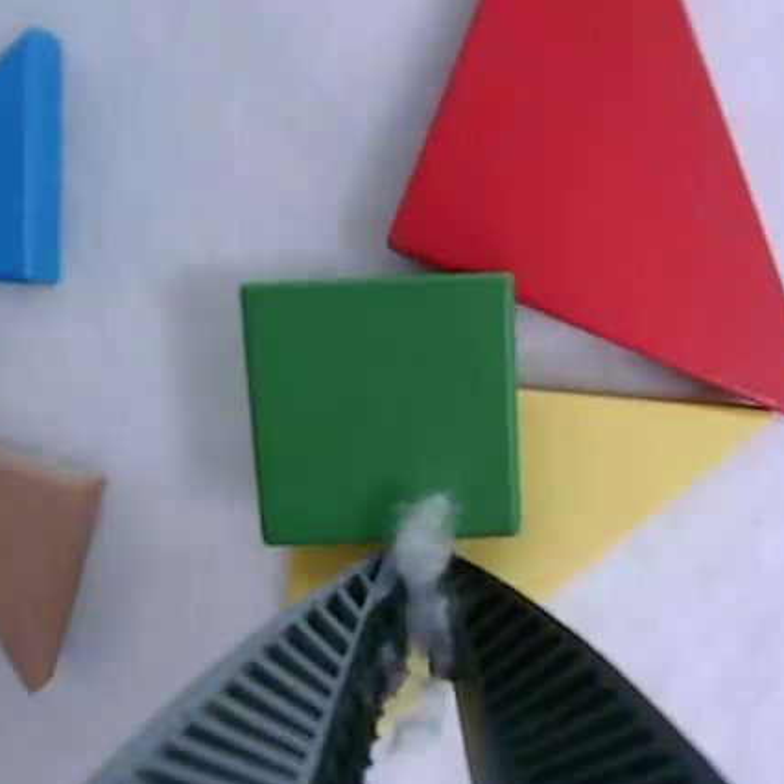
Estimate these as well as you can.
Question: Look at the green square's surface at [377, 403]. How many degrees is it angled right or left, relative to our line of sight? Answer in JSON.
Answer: {"direction": "left", "degrees": 5}

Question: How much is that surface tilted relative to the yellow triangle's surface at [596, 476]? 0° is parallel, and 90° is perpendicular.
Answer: 3°.

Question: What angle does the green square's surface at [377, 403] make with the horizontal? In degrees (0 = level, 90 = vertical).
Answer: 2°.

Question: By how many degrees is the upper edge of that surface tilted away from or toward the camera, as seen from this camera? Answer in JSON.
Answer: {"direction": "toward", "degrees": 8}

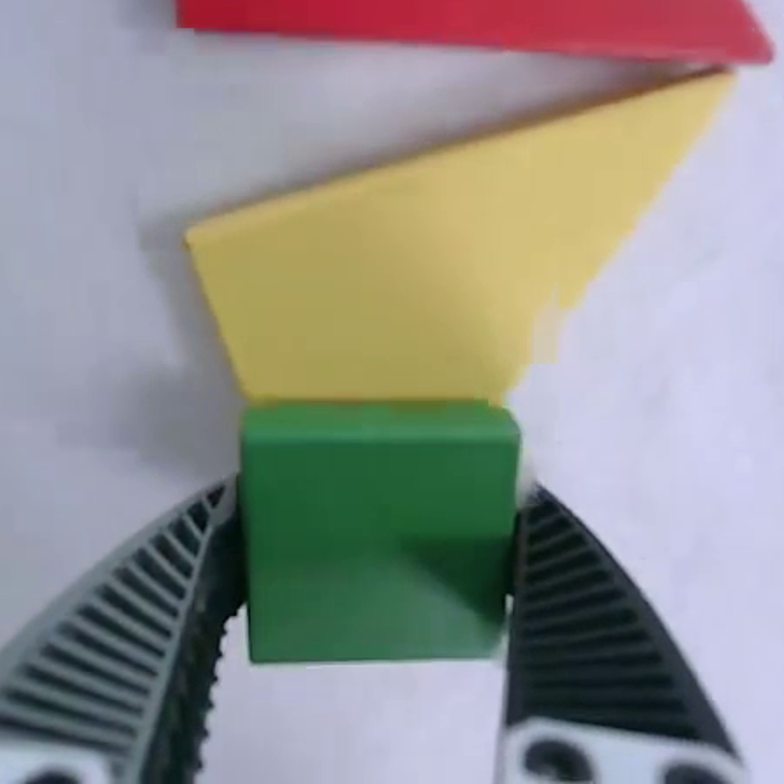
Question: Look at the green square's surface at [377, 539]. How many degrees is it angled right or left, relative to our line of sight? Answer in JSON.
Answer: {"direction": "right", "degrees": 6}

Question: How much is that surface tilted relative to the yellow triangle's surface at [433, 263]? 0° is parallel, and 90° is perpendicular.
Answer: 5°.

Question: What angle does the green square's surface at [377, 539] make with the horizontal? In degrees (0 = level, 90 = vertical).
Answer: 4°.

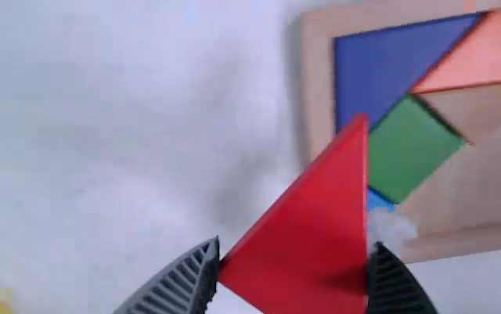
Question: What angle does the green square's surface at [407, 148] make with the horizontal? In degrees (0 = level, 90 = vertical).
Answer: 1°.

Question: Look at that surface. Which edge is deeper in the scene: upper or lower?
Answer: Lower.

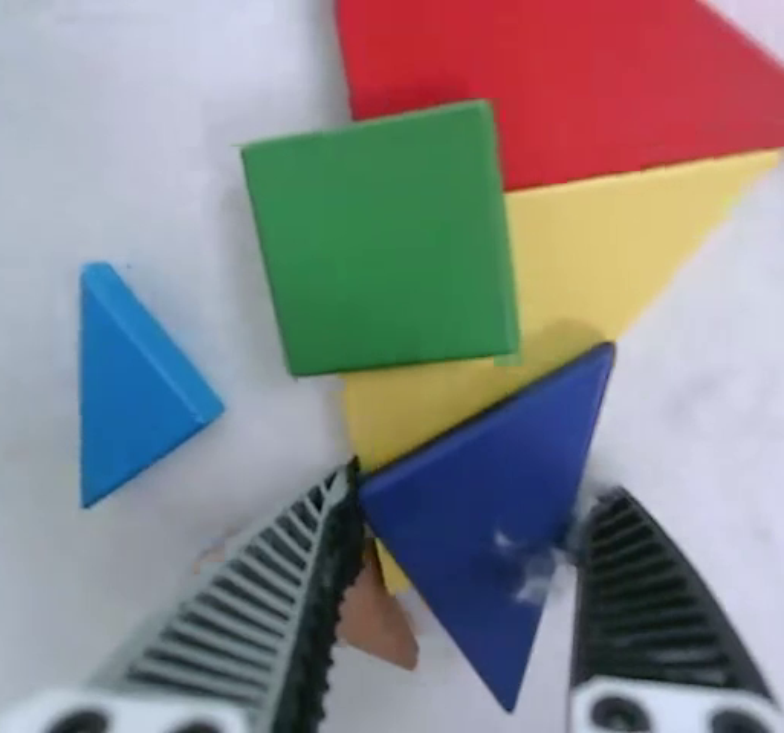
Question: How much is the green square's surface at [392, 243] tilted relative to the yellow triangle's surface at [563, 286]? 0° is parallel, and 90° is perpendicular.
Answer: 2°.

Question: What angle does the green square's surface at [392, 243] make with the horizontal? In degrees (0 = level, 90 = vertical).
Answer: 2°.

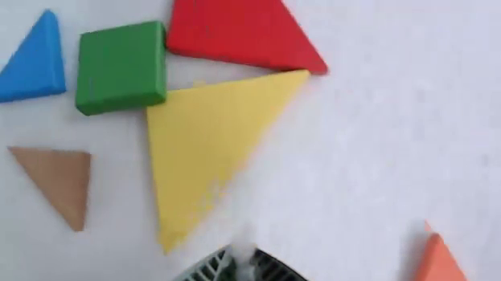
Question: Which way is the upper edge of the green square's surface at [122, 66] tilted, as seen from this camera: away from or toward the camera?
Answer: Away.

